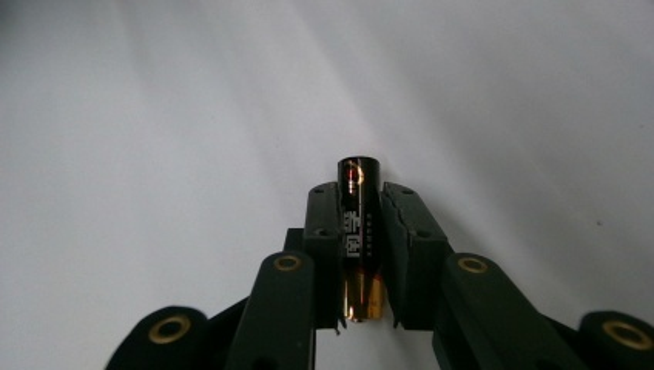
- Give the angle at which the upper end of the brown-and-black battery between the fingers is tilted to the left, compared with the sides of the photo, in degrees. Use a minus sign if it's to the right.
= 2
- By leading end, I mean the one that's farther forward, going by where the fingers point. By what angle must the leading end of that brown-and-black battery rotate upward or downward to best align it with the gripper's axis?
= Turn it downward by 61°
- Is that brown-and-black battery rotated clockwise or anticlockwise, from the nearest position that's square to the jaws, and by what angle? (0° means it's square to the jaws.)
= Anticlockwise by 2°
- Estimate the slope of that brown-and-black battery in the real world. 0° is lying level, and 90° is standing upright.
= 7°
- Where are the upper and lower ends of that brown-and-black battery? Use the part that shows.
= column 359, row 157 and column 365, row 321
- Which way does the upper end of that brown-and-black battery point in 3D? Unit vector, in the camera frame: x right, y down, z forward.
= [-0.02, -0.98, 0.20]
